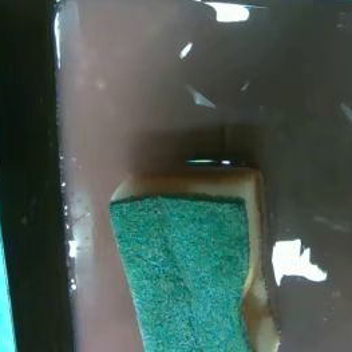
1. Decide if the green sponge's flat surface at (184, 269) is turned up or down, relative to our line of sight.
Down.
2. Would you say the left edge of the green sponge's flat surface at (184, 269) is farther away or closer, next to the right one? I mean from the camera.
Farther away.
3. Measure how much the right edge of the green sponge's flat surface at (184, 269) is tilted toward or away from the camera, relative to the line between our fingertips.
Toward by 11°.
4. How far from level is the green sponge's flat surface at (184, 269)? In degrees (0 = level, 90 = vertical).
2°.
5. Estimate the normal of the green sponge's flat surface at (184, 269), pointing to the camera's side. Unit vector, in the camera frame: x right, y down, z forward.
x=-0.23, y=0.43, z=-0.87
